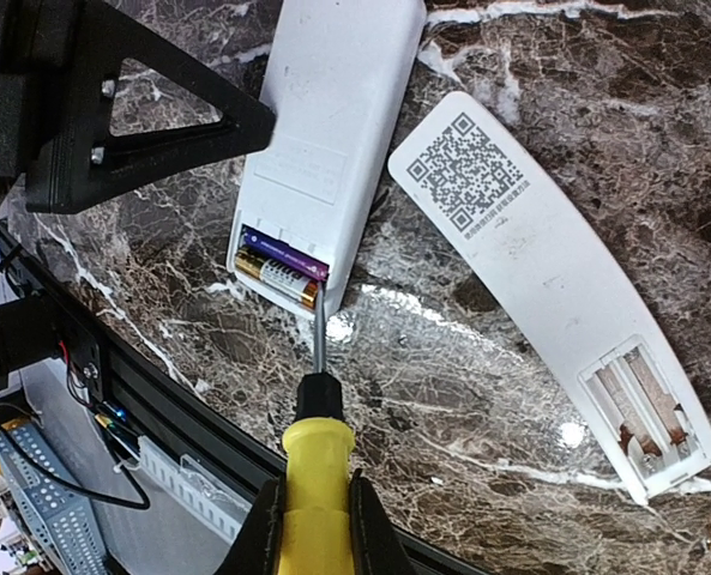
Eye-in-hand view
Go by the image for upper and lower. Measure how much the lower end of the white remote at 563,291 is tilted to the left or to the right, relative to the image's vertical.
35 deg to the right
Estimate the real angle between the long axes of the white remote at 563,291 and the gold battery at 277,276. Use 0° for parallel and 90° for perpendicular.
30 deg
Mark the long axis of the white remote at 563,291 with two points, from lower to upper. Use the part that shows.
676,486 and 421,120
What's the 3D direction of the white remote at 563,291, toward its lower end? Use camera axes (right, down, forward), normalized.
x=0.64, y=0.77, z=-0.04
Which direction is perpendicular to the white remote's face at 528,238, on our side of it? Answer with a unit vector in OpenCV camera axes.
x=-0.45, y=0.24, z=-0.86
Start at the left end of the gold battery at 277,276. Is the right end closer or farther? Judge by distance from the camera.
closer
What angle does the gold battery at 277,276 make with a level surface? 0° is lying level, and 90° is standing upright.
0 deg
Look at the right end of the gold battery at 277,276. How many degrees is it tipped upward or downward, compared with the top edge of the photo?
27 deg downward
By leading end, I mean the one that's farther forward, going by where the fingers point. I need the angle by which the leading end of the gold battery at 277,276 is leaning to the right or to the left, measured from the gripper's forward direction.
56 deg to the left
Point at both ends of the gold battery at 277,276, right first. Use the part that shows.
319,297 and 235,255
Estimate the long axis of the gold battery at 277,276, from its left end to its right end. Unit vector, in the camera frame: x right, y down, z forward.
x=0.85, y=0.40, z=-0.34
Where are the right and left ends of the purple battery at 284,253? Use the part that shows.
327,275 and 241,232
